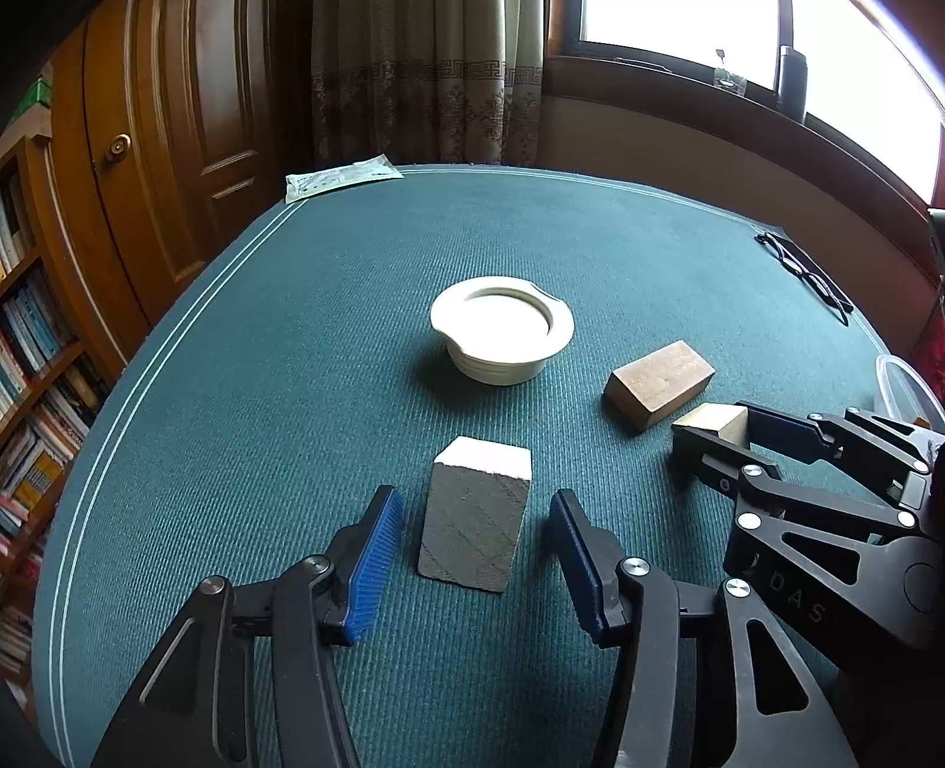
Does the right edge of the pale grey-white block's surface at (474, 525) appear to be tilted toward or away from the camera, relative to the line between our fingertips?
toward the camera
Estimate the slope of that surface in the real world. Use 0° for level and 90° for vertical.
45°
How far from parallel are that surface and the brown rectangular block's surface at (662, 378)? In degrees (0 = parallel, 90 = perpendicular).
44°
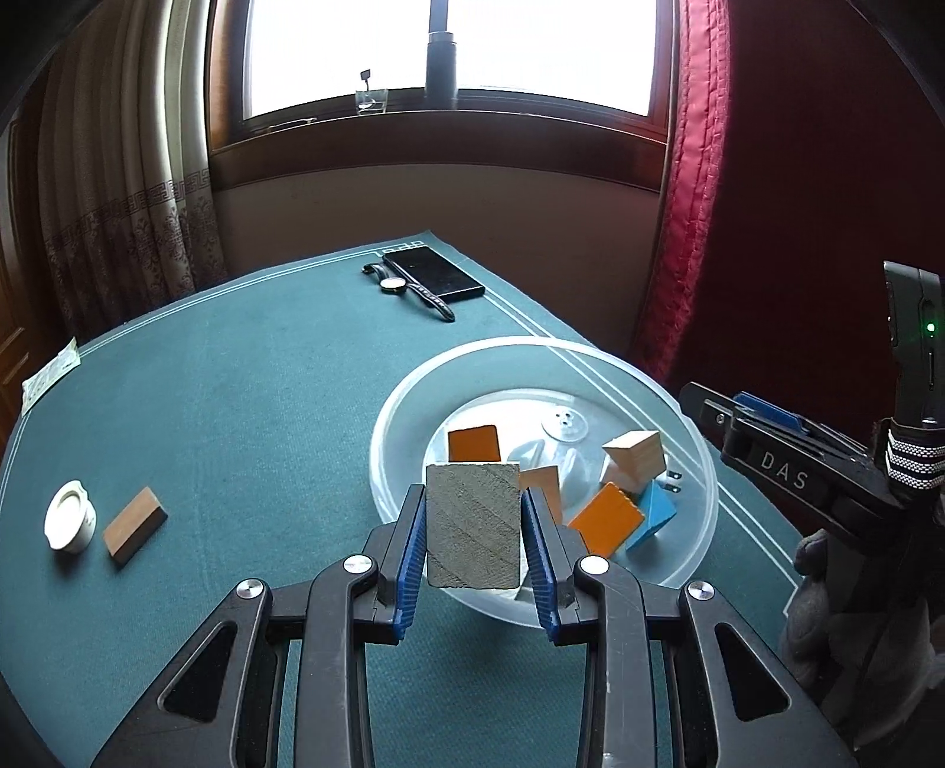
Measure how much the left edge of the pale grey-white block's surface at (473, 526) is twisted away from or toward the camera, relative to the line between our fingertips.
away from the camera by 4°
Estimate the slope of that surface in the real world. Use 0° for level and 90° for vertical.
34°
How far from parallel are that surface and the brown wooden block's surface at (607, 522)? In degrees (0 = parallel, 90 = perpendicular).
25°
